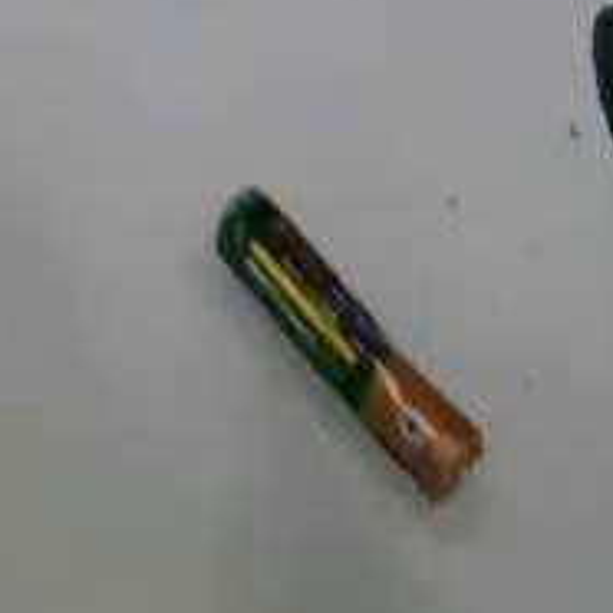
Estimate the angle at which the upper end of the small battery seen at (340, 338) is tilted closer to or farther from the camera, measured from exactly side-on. Farther from the camera by 17°
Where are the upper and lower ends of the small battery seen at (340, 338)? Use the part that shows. (229, 205) and (461, 482)
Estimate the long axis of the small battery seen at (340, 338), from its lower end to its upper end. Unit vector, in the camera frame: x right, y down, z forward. (-0.70, -0.63, 0.32)
